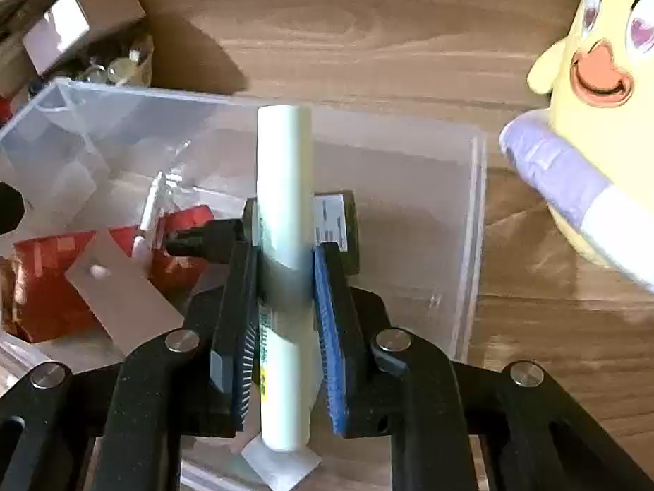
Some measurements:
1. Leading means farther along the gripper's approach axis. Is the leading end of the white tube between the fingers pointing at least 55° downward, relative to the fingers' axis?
no
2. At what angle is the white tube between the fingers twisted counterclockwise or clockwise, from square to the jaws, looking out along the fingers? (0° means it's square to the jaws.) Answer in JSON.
{"direction": "none", "degrees": 0}
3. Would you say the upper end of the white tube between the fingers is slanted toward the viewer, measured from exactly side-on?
yes
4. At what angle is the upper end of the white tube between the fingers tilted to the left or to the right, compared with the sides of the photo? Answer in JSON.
{"direction": "none", "degrees": 0}
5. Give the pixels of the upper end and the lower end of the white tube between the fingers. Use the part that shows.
[285, 105] and [286, 451]
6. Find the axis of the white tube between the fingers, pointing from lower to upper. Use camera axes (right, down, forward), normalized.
x=-0.01, y=-1.00, z=-0.09
